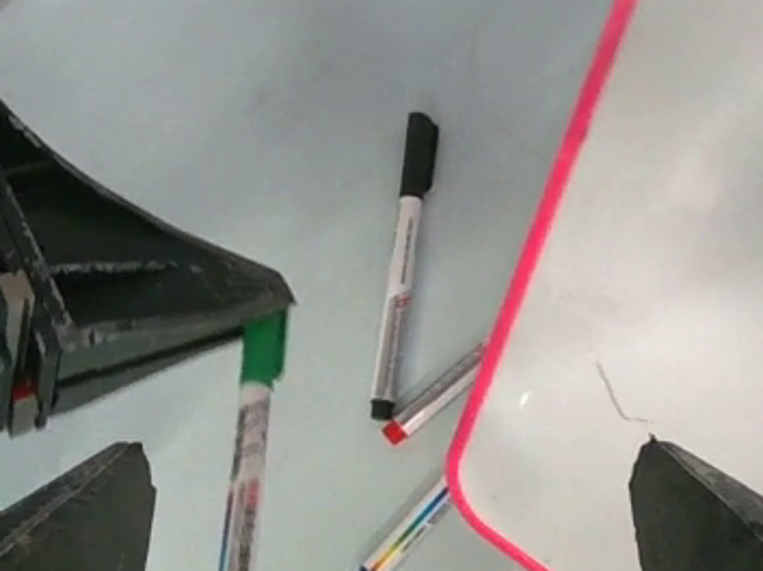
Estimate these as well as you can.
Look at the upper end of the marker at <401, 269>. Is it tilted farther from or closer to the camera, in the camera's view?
farther
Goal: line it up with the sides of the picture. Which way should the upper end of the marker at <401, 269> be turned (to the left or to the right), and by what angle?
turn it left by 9 degrees
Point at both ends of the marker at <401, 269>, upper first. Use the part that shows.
<425, 114> and <378, 420>
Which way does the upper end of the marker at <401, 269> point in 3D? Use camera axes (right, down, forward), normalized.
(0.15, -0.94, 0.31)
